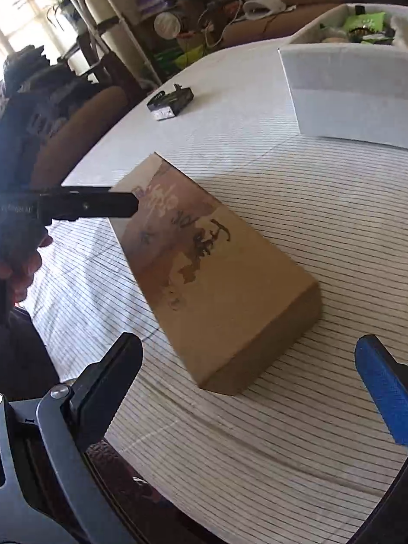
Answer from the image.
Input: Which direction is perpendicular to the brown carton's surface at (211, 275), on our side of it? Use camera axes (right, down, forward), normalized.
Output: [-0.41, -0.50, -0.77]
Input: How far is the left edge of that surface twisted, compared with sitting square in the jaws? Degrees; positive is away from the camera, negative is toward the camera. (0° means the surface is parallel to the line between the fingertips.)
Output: 16
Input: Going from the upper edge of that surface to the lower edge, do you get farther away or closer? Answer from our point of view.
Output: closer
